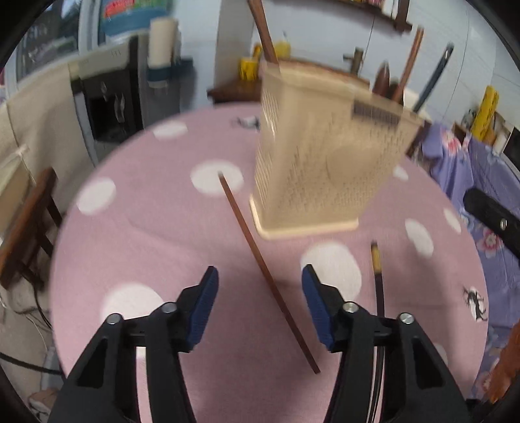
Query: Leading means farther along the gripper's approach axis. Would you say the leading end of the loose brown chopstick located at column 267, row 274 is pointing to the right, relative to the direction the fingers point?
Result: No.
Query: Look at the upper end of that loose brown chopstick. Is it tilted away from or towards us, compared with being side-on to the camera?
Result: Away.
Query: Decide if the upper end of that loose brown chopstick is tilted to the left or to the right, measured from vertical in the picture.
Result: Left.
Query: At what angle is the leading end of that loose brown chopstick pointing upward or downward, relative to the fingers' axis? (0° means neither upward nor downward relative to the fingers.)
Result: Up by 37°.
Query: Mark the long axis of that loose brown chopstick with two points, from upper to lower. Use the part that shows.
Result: column 219, row 172 and column 318, row 373
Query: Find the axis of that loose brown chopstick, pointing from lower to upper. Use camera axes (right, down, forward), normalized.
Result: (-0.40, -0.71, 0.58)
